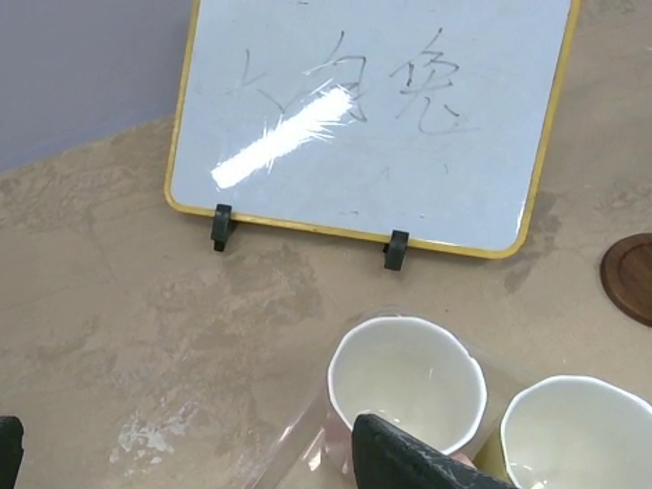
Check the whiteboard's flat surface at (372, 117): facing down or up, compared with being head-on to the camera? Up.
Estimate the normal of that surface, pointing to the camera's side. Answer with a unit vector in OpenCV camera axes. x=-0.05, y=-0.10, z=-0.99
